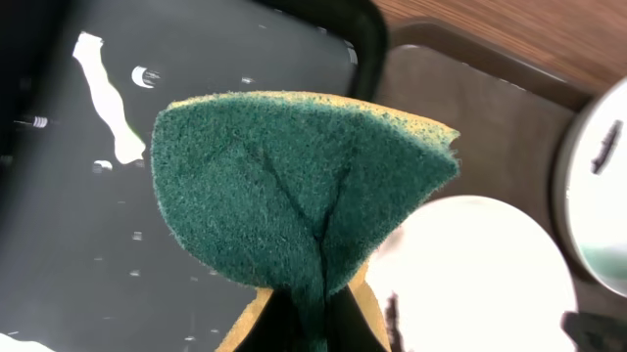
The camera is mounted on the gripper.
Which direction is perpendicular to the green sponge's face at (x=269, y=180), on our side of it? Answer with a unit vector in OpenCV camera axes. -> x=-0.11, y=0.13, z=-0.99
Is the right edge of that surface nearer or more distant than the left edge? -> nearer
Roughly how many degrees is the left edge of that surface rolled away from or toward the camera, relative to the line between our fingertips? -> away from the camera by 6°
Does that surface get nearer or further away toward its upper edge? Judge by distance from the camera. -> nearer
